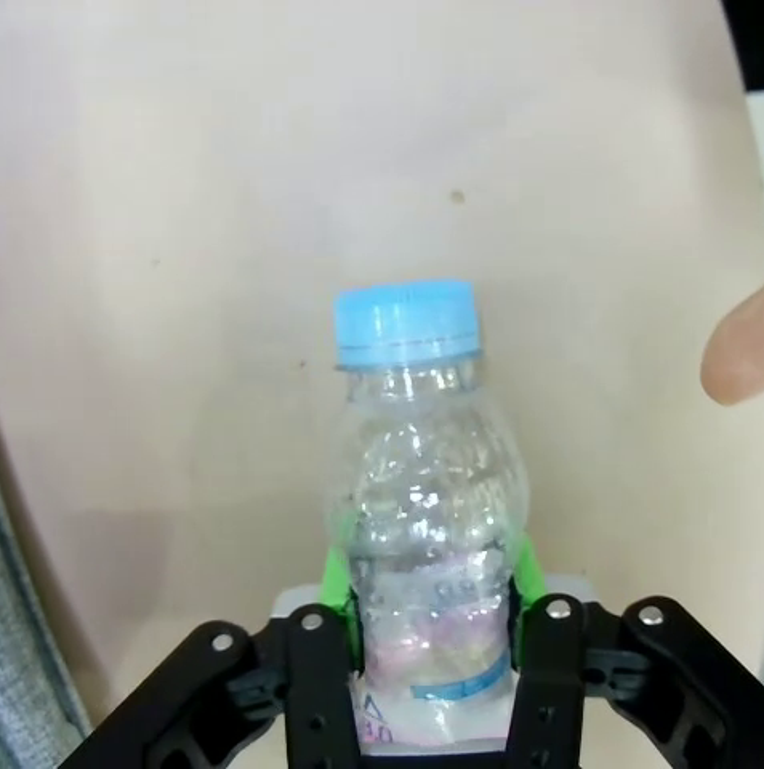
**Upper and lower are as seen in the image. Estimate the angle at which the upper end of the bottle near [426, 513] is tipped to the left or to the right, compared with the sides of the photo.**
4° to the left

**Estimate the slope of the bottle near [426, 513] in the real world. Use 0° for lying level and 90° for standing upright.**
16°

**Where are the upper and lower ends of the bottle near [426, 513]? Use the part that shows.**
[409, 282] and [442, 744]

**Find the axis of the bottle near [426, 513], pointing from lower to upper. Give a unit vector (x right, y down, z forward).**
[-0.07, -0.99, 0.14]

